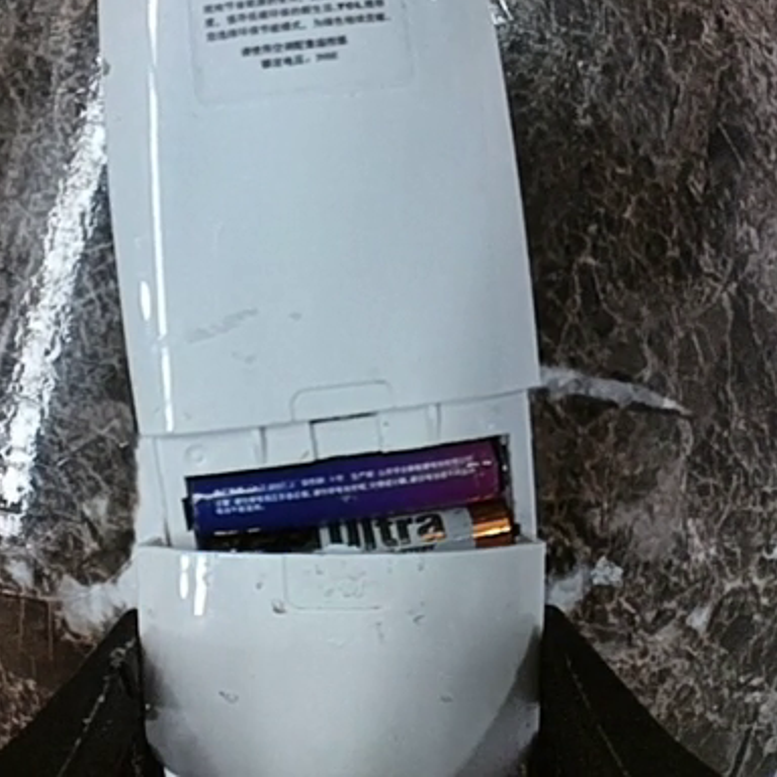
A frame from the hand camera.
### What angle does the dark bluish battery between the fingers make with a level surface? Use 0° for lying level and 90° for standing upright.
0°

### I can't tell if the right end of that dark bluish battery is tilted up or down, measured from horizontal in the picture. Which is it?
Up

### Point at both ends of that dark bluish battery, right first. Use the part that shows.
[500, 464] and [189, 511]

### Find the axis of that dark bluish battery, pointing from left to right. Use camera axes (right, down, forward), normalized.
x=0.98, y=-0.15, z=0.12

